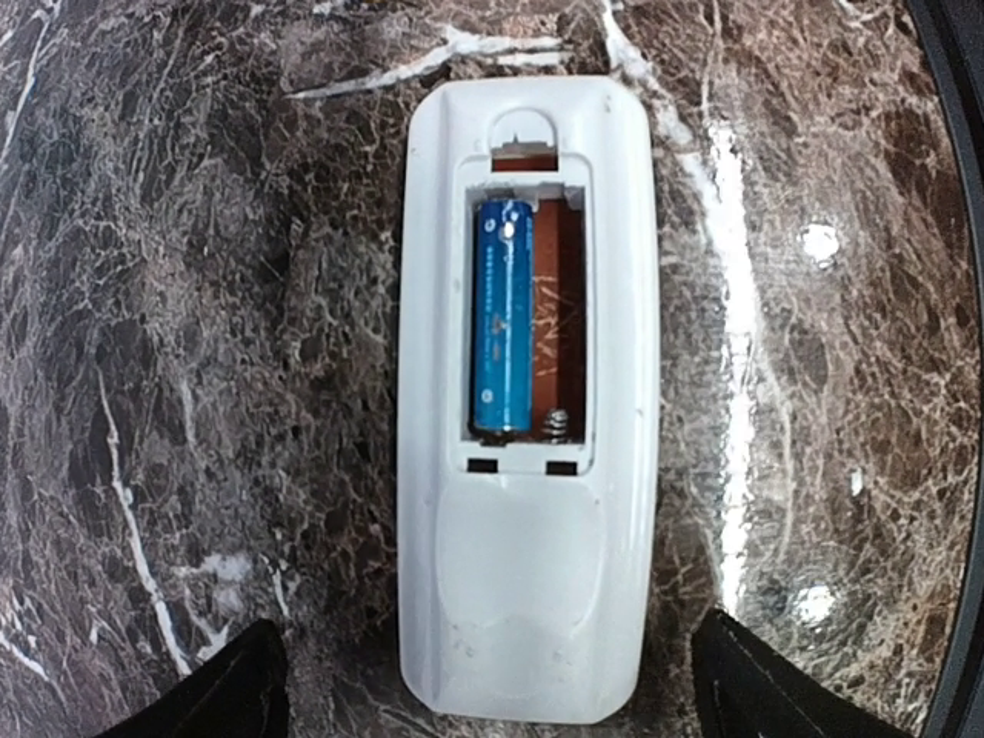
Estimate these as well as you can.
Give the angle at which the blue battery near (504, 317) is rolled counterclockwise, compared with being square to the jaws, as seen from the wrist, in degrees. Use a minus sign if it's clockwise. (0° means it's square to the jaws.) -2
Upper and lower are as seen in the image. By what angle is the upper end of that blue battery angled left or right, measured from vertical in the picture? 1 degree right
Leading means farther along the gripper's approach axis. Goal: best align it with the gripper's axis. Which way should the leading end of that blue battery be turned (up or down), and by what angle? turn it 65 degrees down
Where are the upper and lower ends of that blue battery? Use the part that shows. (504, 200) and (502, 434)
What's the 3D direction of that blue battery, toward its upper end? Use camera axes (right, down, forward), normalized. (0.01, -1.00, 0.02)
